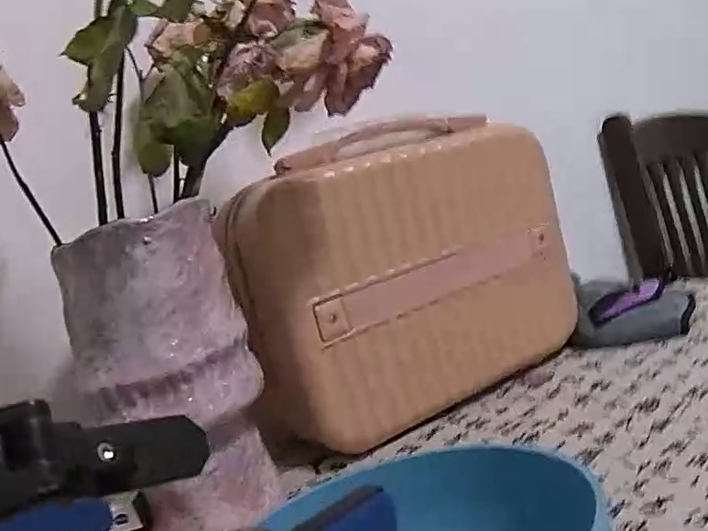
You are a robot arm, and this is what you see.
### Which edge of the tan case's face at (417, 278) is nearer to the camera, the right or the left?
The left edge

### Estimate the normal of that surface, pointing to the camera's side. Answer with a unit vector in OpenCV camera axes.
x=0.46, y=-0.02, z=-0.89

